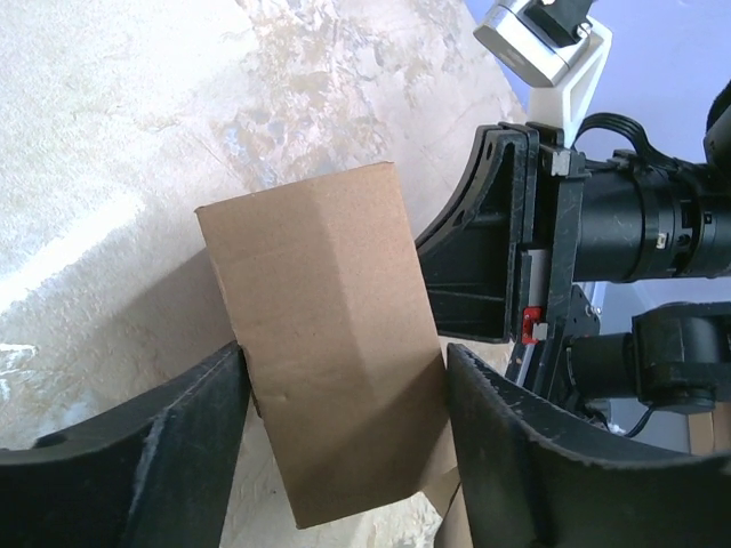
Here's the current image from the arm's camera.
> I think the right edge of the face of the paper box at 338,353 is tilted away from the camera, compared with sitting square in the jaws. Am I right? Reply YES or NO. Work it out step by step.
Normal (right, down, forward): [0.18, 0.03, -0.98]
Line between the fingertips: [1.00, 0.00, 0.00]
Result: YES
